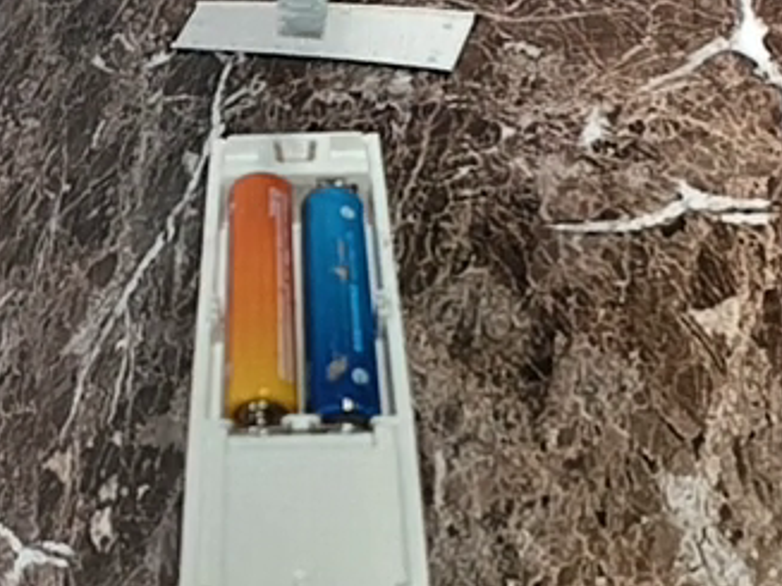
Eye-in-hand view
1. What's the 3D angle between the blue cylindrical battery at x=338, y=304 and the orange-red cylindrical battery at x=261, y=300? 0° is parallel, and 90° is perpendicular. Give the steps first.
Ends: upper x=334, y=185; lower x=341, y=423
Axis, lower to upper (right, down, forward): [-0.06, -0.77, 0.64]
Other ends: upper x=258, y=175; lower x=264, y=424
Other axis, lower to upper: [-0.12, -0.76, 0.63]
Result: 3°
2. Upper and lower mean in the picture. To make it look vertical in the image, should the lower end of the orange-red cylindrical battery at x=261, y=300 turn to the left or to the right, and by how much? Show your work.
Ends: lower x=264, y=424; upper x=258, y=175
Result: Turn it left by 1°
